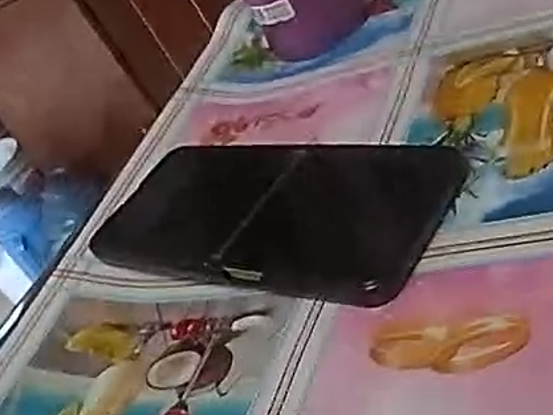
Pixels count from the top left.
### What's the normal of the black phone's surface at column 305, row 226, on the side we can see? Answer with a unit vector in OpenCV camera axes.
(-0.42, -0.72, -0.55)

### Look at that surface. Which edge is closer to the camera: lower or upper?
Lower

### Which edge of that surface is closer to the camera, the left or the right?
Right

